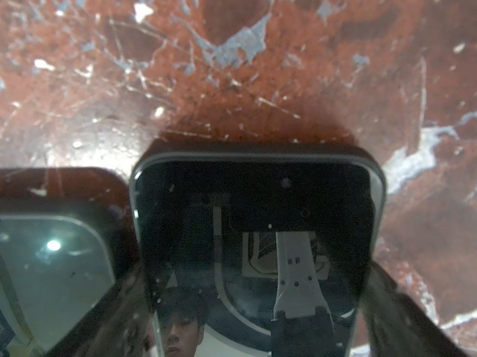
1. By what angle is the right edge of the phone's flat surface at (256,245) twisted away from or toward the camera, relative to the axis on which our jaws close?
1 degree away
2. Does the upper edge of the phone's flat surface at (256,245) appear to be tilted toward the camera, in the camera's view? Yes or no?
yes
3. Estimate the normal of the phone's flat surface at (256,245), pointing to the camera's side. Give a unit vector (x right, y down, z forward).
x=-0.03, y=0.47, z=-0.88
